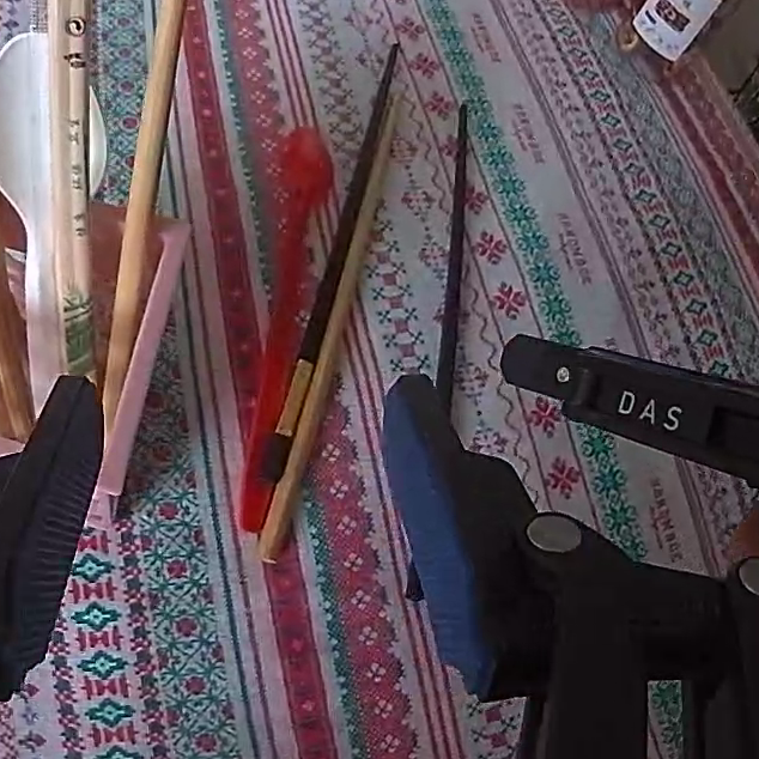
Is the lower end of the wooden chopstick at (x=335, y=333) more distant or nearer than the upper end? Nearer.
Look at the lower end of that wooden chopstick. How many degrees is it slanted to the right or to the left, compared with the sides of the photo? Left by 16°.
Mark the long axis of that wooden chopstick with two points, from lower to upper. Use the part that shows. (x=266, y=562) and (x=396, y=100)
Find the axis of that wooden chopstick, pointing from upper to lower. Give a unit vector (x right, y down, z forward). [-0.21, 0.88, -0.43]
